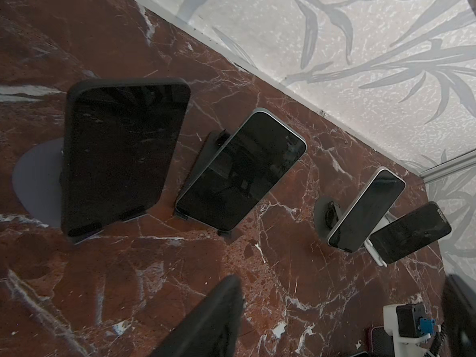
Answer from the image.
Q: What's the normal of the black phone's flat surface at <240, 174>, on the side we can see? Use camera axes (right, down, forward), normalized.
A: x=-0.05, y=0.60, z=-0.80
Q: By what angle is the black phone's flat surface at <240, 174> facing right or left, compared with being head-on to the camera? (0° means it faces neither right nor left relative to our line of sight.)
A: Left by 3°
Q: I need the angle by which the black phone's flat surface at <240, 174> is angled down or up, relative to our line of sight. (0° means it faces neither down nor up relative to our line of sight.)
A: Down by 36°
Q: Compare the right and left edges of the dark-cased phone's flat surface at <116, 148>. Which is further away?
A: The right edge
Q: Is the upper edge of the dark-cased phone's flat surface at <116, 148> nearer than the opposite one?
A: Yes
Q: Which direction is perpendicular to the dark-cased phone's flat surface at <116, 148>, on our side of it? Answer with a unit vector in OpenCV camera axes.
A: x=0.56, y=0.73, z=-0.40
